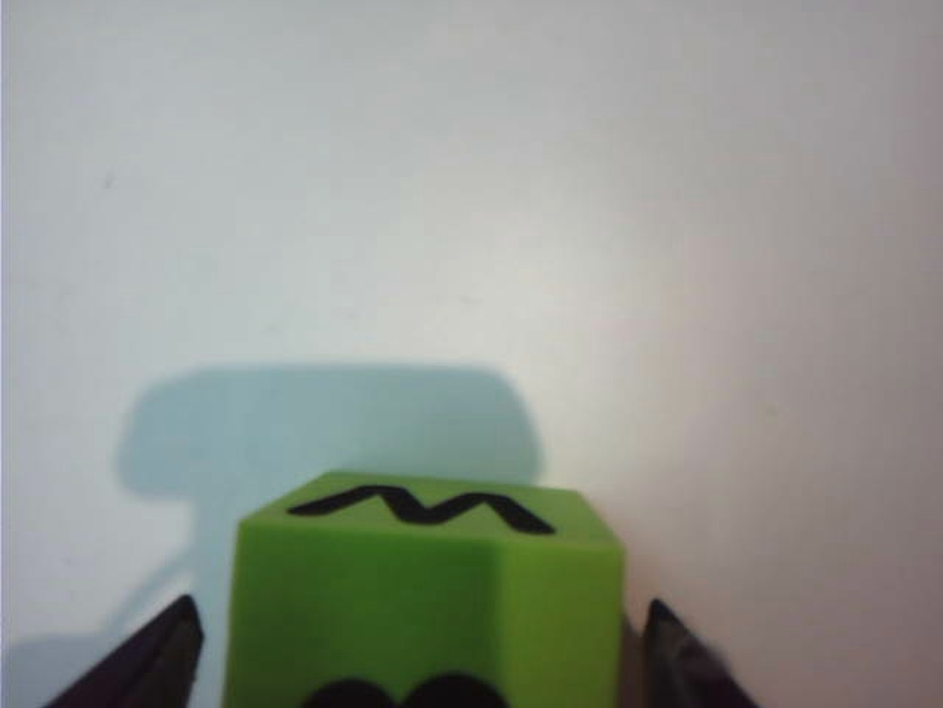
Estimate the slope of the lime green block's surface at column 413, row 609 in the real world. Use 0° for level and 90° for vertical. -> 1°
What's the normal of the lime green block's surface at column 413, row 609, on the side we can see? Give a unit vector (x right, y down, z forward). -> [0.01, -0.05, -1.00]
